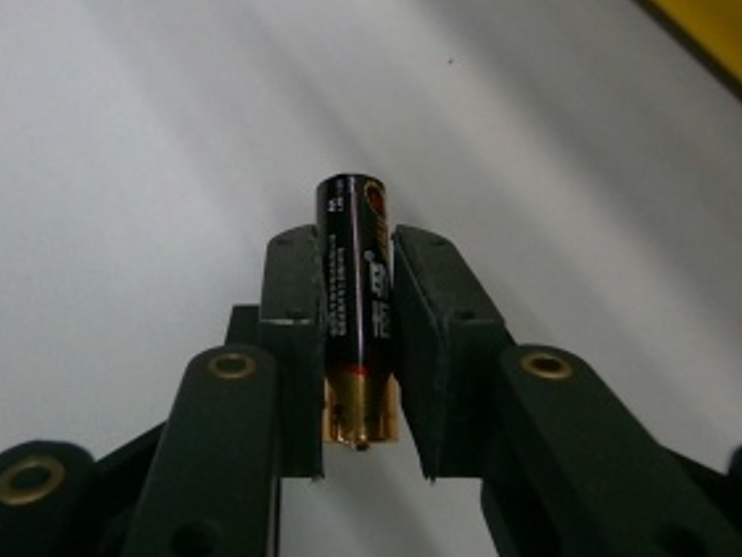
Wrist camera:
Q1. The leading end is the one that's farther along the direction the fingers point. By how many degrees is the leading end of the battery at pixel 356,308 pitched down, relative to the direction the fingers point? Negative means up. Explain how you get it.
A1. Ends: upper 347,175; lower 364,450
Axis, lower to upper (right, down, forward): (-0.07, -0.94, 0.33)
Fingers: (-0.11, -0.36, 0.93)
Result: -50

